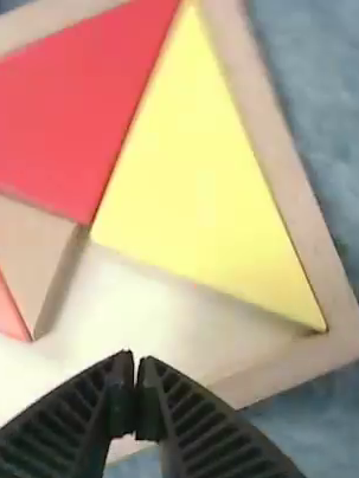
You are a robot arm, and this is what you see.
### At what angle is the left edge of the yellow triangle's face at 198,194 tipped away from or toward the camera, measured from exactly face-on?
toward the camera by 3 degrees

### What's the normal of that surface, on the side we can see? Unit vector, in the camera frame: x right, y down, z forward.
x=0.02, y=-0.05, z=-1.00

